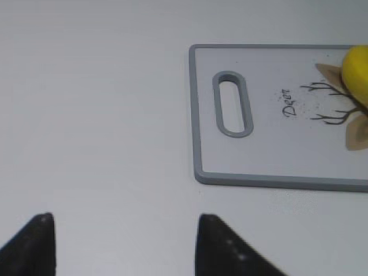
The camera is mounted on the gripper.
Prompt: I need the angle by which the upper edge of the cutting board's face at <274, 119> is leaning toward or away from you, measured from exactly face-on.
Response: 43° away from me.

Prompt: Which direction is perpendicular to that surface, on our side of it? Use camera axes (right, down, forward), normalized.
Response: [0.06, -0.64, -0.77]

